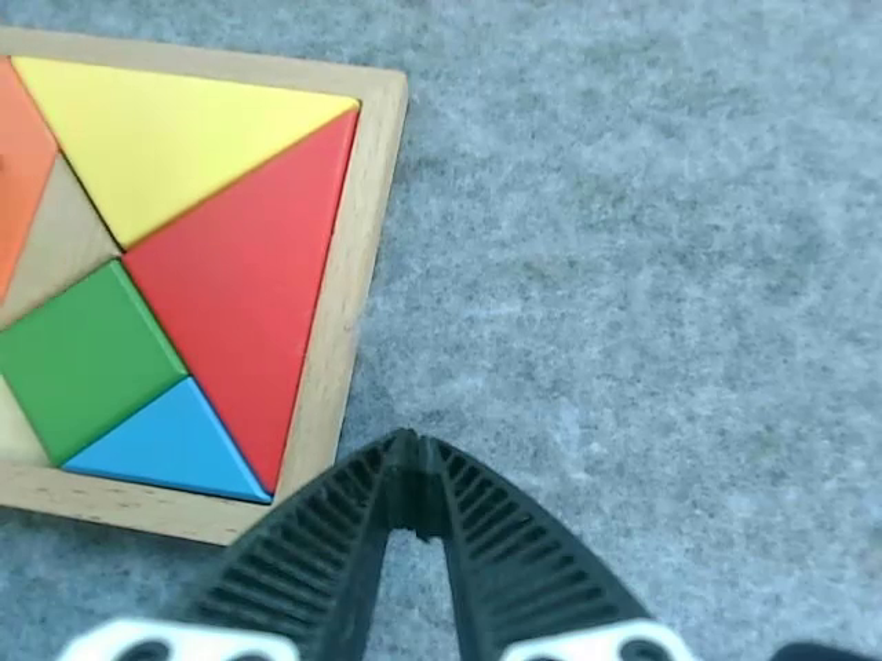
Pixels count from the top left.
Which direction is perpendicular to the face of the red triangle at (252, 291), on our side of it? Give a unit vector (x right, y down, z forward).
x=-0.03, y=-0.24, z=-0.97
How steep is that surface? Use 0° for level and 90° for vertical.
1°
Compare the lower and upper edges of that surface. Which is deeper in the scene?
the upper edge
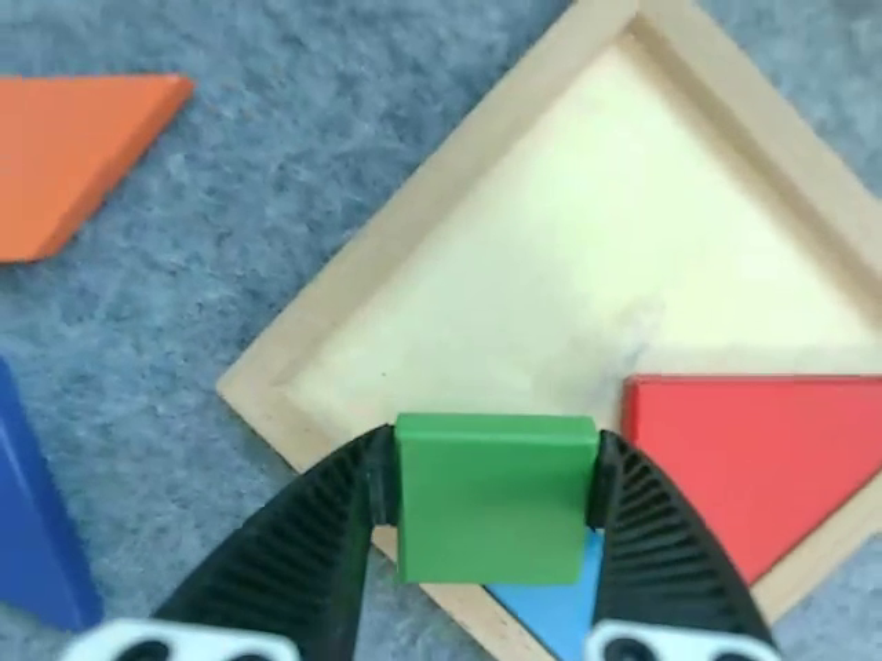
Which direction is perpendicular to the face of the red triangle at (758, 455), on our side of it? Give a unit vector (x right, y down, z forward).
x=-0.02, y=0.13, z=-0.99
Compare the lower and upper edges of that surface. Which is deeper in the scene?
the lower edge
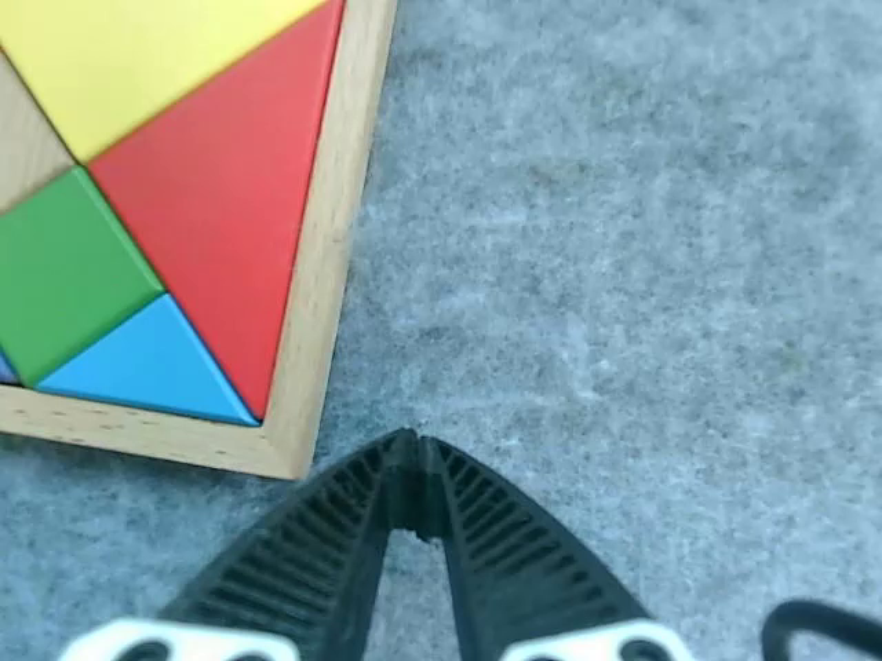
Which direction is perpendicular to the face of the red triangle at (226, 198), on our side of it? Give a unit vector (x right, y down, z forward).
x=-0.04, y=-0.13, z=-0.99
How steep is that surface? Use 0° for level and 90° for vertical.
1°
